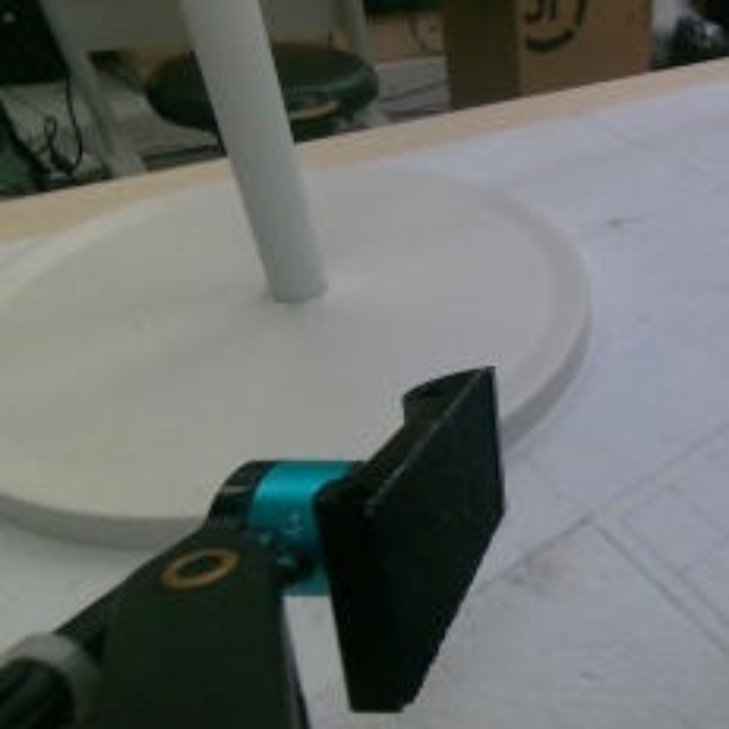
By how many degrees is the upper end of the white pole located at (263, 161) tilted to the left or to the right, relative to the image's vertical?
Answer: to the left by 16 degrees
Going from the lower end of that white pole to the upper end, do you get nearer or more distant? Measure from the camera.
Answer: nearer
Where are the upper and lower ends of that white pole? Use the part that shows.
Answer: (218, 1) and (302, 300)
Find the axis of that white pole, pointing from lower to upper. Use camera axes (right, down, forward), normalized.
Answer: (-0.17, -0.79, -0.59)
